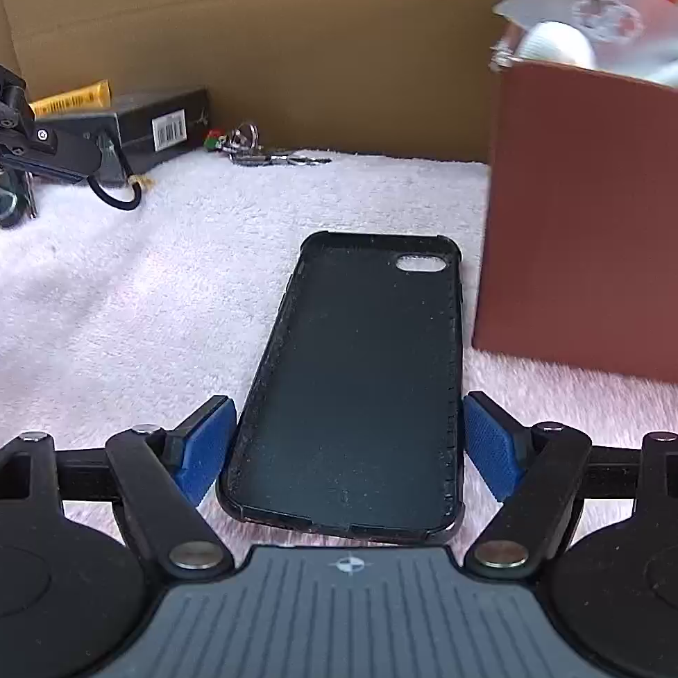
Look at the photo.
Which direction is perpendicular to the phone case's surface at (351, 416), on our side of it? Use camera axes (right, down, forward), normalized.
x=-0.09, y=-0.73, z=-0.68
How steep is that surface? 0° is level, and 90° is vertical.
4 degrees
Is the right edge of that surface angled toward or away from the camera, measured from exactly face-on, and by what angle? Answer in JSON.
{"direction": "toward", "degrees": 5}
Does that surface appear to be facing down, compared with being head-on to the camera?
no
